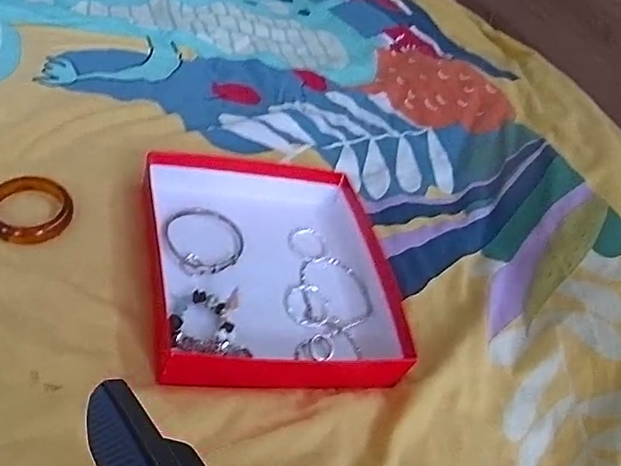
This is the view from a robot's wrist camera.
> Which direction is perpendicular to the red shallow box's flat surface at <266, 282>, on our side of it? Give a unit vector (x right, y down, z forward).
x=0.38, y=-0.70, z=-0.60
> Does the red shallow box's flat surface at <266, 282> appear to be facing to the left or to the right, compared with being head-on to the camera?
to the right
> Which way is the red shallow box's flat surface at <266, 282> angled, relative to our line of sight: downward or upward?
upward
